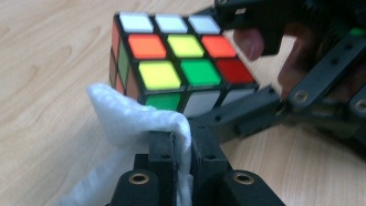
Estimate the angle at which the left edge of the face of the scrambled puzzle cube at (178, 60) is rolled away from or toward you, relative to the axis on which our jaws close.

9° toward me

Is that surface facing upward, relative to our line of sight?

Yes

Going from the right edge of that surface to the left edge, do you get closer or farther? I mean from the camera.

Closer

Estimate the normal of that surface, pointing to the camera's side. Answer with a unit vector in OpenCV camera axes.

[0.25, -0.62, -0.74]

